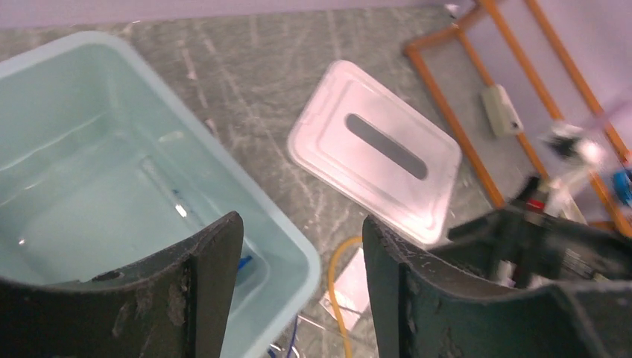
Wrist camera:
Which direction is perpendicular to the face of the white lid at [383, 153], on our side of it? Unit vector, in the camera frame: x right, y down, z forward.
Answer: x=0.39, y=-0.27, z=-0.88
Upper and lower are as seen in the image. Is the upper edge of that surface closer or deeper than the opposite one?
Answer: Deeper
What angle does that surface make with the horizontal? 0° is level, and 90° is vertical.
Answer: 0 deg
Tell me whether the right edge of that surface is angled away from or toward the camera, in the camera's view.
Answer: Away
